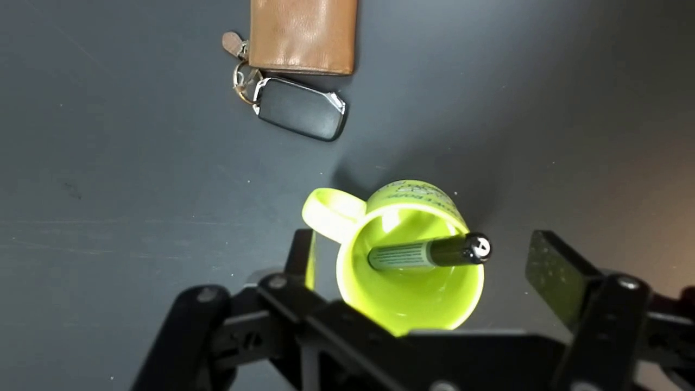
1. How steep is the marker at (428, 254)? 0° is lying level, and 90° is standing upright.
50°
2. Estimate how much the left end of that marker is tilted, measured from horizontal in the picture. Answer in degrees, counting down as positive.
5
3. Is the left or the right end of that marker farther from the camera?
left
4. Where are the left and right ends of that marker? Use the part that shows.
(367, 259) and (491, 247)
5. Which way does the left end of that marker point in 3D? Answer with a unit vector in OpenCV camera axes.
x=-0.40, y=0.19, z=0.90
